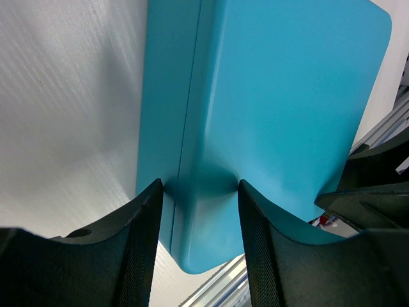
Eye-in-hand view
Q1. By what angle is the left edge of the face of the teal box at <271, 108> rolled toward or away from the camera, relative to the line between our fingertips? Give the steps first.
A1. Normal (right, down, forward): [0.57, 0.36, -0.74]
Line between the fingertips: [1.00, 0.00, 0.01]
Result: 34 deg toward

